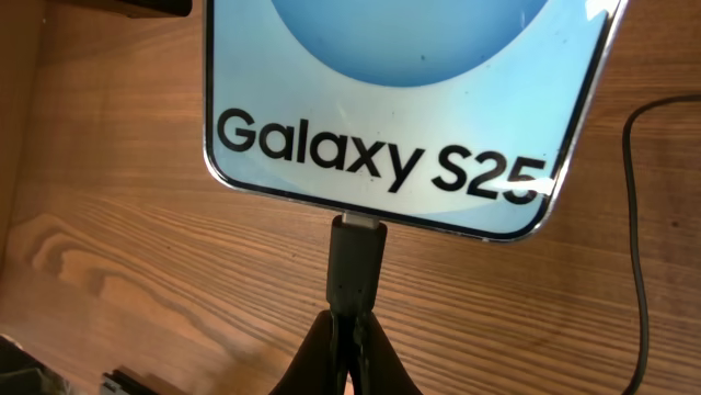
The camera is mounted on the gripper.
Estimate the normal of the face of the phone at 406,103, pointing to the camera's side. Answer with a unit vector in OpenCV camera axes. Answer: x=-0.19, y=0.29, z=-0.94
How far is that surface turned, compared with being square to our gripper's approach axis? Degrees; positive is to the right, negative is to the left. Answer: -11
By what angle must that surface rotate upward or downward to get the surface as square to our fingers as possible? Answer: Turn it down by 7 degrees.
